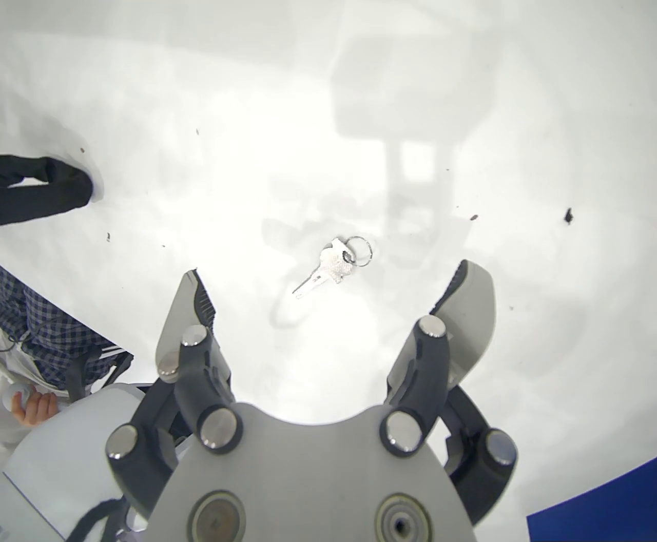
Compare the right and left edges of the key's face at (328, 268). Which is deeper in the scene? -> Left.
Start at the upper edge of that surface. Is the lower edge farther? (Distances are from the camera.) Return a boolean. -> True
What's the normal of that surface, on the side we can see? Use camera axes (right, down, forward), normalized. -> [-0.30, 0.48, -0.82]
